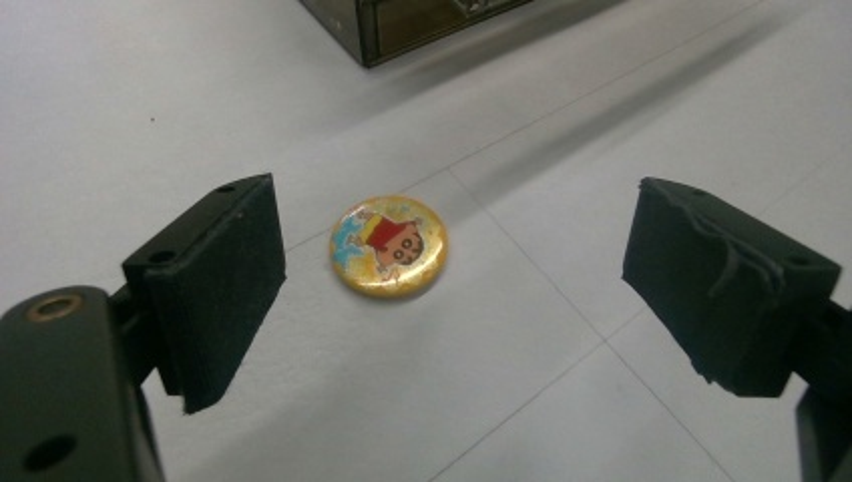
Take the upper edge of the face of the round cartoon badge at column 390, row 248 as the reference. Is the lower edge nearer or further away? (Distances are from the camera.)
nearer
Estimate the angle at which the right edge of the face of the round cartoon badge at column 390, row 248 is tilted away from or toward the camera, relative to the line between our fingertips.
away by 1 degree
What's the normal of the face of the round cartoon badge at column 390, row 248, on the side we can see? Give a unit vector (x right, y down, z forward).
[0.02, -0.52, -0.85]
